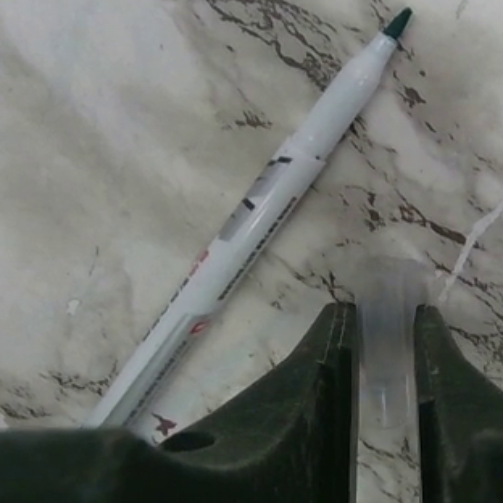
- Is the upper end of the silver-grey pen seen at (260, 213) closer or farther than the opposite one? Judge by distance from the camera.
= Closer.
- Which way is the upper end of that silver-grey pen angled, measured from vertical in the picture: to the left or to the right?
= Right.
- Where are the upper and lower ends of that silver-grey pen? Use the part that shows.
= (410, 10) and (100, 433)
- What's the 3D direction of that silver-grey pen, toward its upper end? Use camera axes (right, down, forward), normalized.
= [0.54, -0.75, -0.38]
